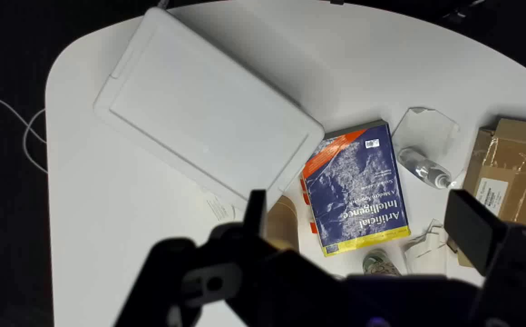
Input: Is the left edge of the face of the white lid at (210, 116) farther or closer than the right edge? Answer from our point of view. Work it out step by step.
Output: Normal (right, down, forward): [-0.08, 0.26, -0.96]
Result: Farther.
